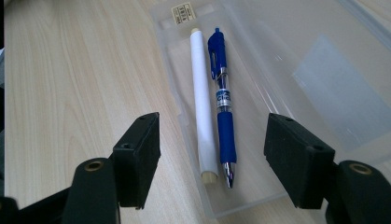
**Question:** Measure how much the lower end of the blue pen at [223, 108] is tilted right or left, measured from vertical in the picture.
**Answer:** right by 5 degrees

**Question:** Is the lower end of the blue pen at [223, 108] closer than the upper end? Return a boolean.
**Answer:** true

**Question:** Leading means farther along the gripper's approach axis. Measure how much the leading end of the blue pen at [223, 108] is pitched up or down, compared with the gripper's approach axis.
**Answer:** up by 46 degrees

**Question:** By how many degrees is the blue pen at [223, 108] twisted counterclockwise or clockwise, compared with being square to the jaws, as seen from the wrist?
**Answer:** counterclockwise by 2 degrees

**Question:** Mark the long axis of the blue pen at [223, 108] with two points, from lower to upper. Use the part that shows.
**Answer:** [231, 188] and [215, 28]

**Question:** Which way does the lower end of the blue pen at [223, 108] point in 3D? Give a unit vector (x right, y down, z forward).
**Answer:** x=0.02, y=0.90, z=-0.44

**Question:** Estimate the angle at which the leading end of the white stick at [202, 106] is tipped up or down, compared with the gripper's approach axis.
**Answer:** up by 45 degrees

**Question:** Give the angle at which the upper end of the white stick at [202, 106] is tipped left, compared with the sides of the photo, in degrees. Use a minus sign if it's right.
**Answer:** 6

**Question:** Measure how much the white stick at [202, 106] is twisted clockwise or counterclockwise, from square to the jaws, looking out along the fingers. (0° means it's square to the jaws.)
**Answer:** counterclockwise by 5 degrees

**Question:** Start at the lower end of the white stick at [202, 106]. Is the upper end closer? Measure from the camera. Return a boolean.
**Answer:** false

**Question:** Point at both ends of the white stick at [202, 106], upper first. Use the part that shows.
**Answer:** [195, 28] and [210, 182]

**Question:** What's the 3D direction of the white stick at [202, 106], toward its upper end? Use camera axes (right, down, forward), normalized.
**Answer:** x=-0.07, y=-0.89, z=0.45

